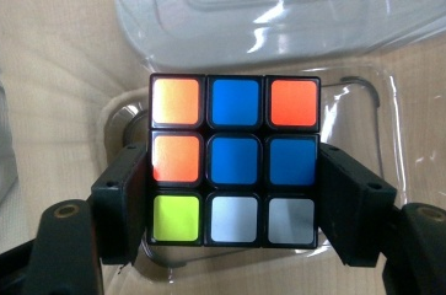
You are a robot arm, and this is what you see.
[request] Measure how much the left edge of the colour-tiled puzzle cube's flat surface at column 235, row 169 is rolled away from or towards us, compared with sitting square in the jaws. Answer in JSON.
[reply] {"direction": "away", "degrees": 1}
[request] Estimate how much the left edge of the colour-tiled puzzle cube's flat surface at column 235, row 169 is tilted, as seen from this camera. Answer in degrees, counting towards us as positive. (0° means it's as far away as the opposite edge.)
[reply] 6
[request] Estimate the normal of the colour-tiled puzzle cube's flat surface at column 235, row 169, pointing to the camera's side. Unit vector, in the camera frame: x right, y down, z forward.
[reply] (0.06, -0.01, -1.00)
